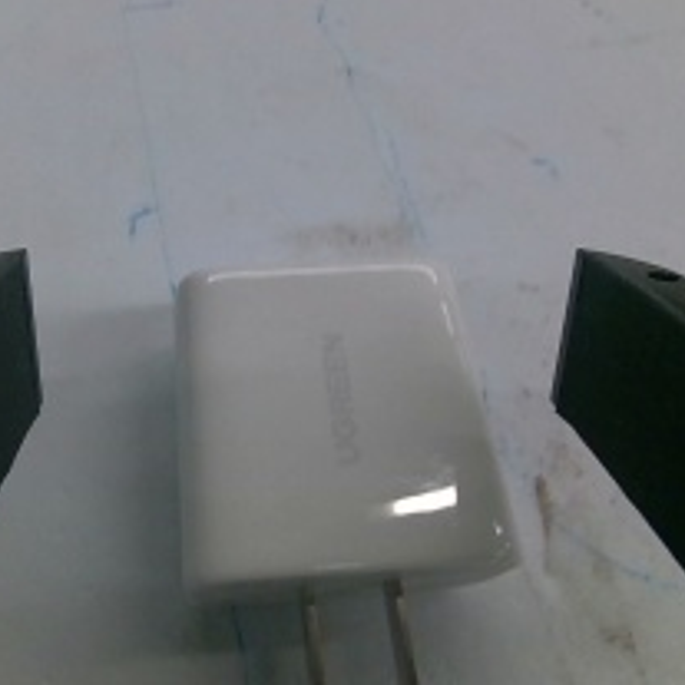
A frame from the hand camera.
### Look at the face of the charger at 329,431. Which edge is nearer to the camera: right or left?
Left.

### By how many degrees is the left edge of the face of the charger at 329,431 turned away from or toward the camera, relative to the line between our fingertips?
Toward by 1 degree.

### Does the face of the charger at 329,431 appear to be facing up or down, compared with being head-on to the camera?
Up.

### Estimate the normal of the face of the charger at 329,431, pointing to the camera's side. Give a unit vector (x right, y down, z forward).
(0.15, -0.46, -0.88)

